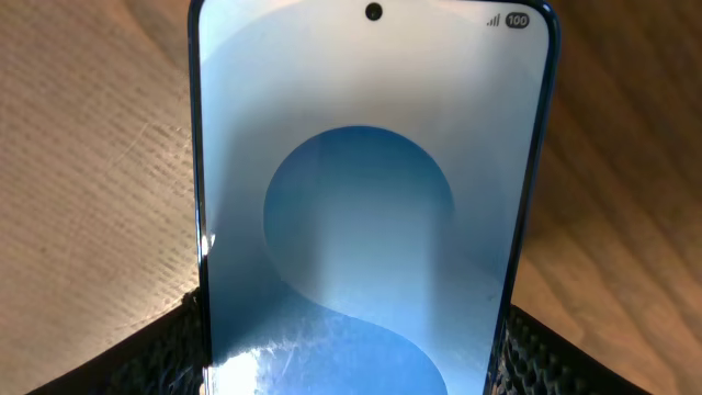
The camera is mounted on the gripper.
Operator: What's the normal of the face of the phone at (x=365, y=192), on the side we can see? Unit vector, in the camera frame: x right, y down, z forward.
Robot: (-0.03, 0.25, -0.97)
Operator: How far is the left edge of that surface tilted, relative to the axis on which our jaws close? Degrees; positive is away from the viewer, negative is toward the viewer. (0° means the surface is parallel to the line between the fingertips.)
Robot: 1
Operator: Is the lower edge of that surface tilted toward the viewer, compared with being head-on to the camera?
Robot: No.
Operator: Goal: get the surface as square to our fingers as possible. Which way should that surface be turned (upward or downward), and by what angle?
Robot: Turn it downward by 12°.
